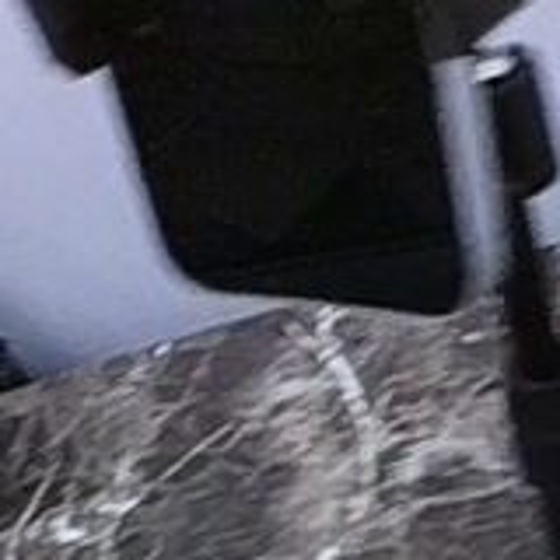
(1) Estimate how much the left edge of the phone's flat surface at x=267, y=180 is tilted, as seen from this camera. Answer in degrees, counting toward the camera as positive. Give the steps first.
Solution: Normal (right, down, forward): x=-0.57, y=0.43, z=-0.70
Result: -39
